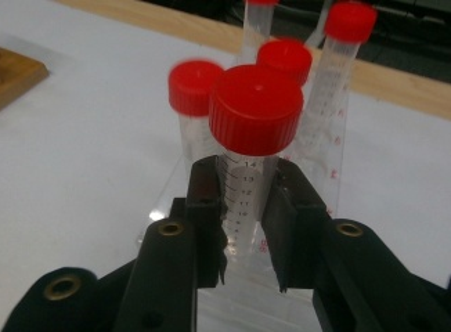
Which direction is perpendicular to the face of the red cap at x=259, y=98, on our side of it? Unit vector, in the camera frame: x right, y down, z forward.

x=0.06, y=-0.60, z=-0.80

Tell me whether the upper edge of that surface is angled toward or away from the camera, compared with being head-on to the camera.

away

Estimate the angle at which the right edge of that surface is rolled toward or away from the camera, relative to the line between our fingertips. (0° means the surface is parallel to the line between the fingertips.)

1° away

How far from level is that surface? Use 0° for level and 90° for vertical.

1°

